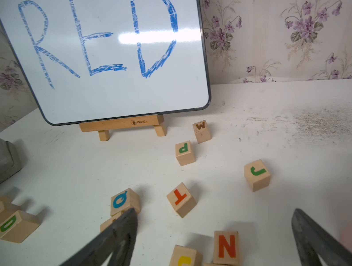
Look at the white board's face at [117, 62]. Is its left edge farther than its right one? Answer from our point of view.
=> yes
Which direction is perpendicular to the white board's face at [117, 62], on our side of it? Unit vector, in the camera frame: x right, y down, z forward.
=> (-0.34, 0.37, -0.87)
